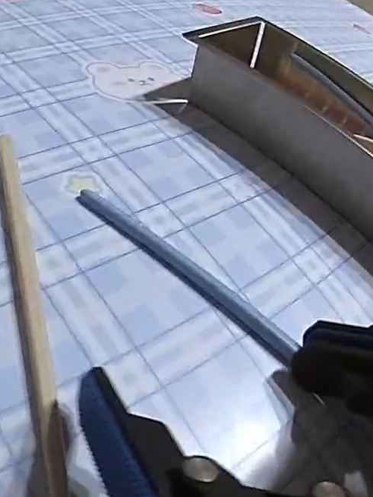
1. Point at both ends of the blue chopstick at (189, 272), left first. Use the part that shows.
(80, 192) and (293, 358)
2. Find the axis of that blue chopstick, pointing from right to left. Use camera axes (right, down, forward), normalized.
[-0.80, -0.57, 0.18]
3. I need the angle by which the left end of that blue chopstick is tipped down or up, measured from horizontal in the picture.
up by 38 deg
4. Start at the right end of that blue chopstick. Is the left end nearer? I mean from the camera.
no
